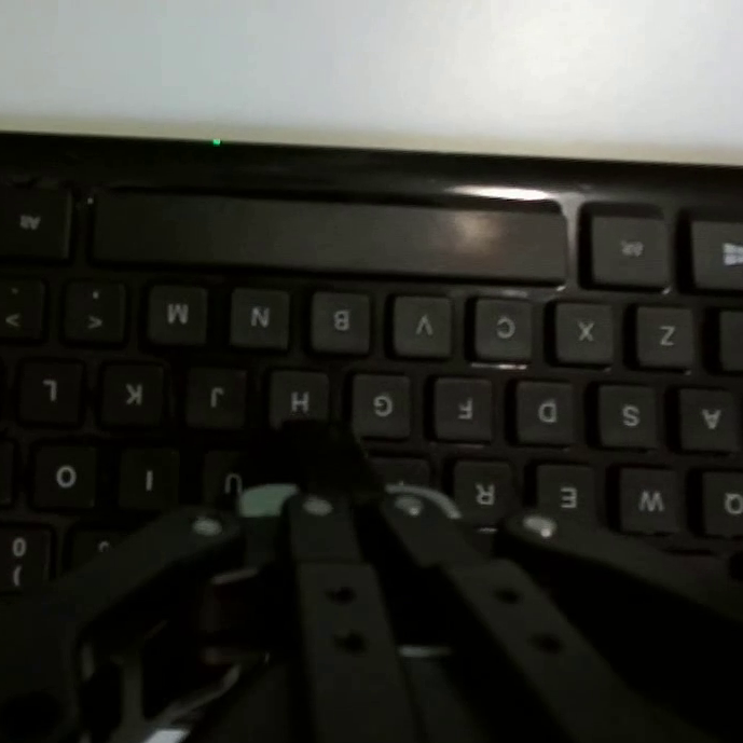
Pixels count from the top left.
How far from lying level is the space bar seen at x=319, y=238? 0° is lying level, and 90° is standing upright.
0°

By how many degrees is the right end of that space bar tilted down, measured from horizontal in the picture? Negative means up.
4

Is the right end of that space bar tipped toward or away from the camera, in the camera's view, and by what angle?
away by 11°

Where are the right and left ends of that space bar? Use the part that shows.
x=569, y=254 and x=93, y=223

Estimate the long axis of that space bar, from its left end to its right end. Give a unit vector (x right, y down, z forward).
x=0.96, y=0.07, z=0.25

